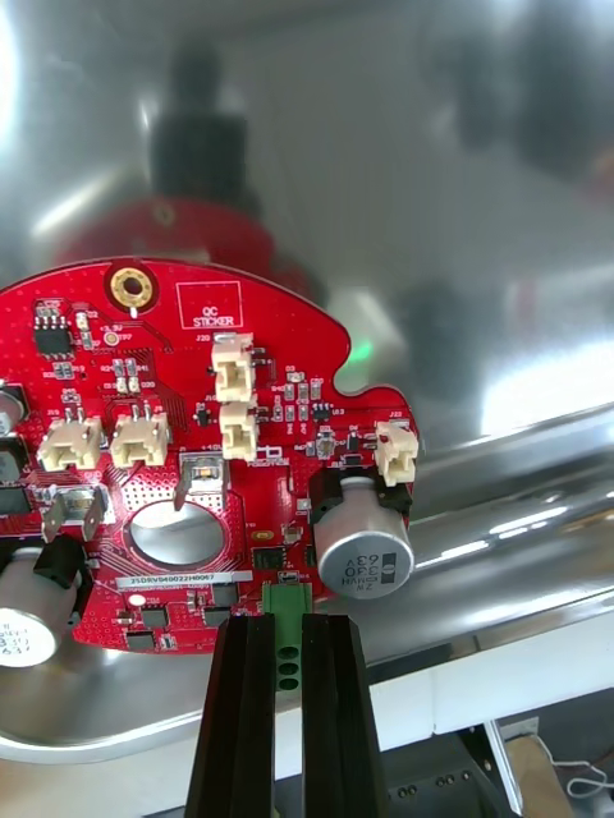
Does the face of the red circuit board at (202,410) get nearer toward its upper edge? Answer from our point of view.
yes
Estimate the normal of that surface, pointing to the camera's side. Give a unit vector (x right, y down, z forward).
x=0.09, y=0.47, z=-0.88
